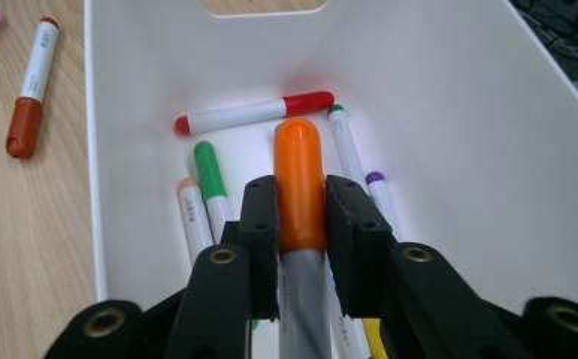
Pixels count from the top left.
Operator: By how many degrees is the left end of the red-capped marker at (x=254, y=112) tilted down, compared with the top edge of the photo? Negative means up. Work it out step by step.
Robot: Ends: left (x=174, y=127); right (x=334, y=98)
Result: 10
